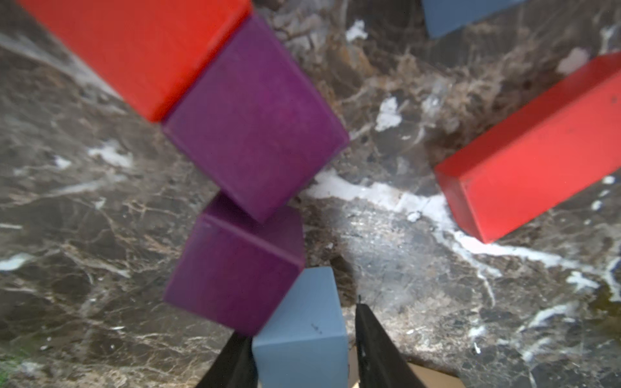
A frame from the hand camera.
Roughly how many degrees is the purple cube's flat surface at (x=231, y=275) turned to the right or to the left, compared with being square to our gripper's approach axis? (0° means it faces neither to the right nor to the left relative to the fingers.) 4° right
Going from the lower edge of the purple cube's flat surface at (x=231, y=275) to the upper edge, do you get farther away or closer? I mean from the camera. closer
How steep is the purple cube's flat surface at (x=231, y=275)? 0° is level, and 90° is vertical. 0°
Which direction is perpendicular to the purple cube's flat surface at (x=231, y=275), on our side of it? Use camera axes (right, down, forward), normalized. (0.07, 0.37, -0.93)
